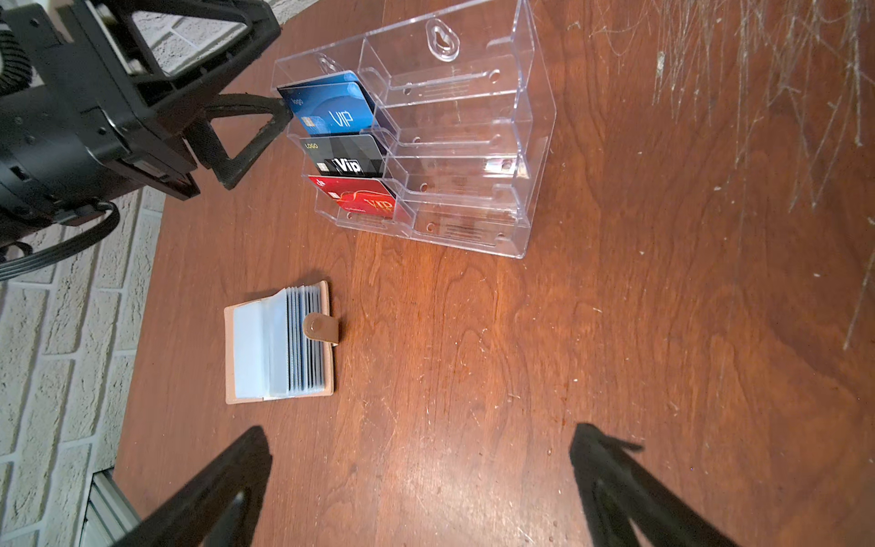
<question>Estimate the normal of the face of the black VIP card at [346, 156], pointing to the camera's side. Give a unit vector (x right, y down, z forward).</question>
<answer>[-0.42, 0.73, -0.53]</answer>
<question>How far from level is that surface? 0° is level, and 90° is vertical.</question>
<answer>54 degrees.</answer>
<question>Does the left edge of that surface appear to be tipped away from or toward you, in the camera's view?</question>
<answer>Away.</answer>
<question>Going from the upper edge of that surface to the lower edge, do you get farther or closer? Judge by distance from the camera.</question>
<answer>Farther.</answer>
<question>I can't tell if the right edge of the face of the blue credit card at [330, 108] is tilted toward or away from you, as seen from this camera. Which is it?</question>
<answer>Toward.</answer>
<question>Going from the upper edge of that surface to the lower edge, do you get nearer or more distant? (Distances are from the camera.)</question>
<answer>More distant.</answer>
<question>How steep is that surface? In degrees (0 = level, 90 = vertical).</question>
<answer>52 degrees.</answer>
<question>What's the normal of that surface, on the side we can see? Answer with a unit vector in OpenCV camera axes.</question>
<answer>[-0.42, 0.71, -0.57]</answer>
